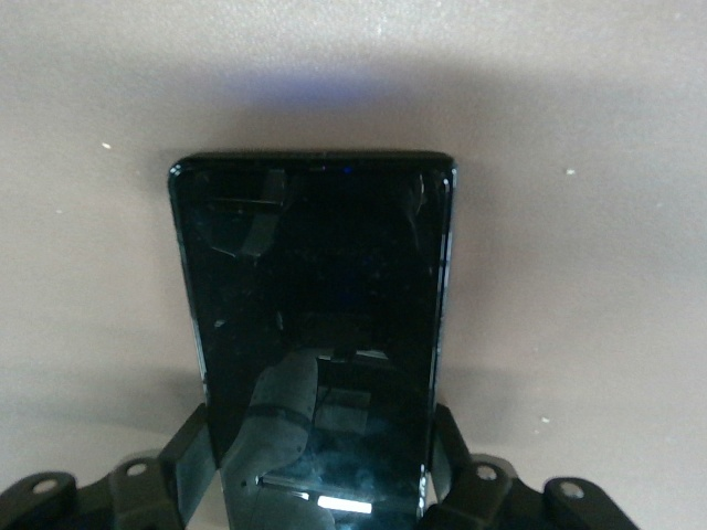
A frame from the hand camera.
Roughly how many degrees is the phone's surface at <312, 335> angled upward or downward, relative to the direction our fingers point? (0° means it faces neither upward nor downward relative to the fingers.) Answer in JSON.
{"direction": "down", "degrees": 14}

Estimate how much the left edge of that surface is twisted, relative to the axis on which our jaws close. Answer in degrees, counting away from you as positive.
5

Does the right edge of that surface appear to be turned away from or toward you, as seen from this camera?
toward

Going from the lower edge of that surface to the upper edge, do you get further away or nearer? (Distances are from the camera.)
nearer

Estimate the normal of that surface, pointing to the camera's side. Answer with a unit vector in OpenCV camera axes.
[-0.08, 0.35, -0.93]

